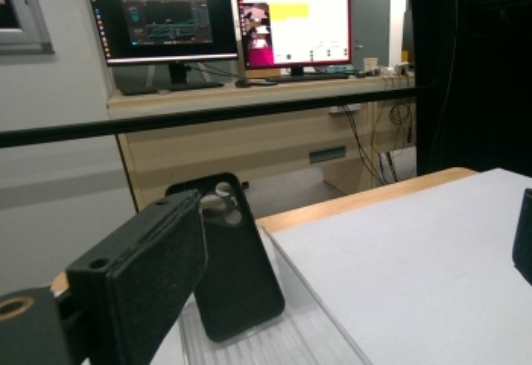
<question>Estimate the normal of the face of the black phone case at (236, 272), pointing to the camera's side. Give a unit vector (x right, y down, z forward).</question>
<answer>x=0.12, y=-0.47, z=-0.88</answer>
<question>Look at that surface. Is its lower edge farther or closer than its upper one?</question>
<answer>closer</answer>
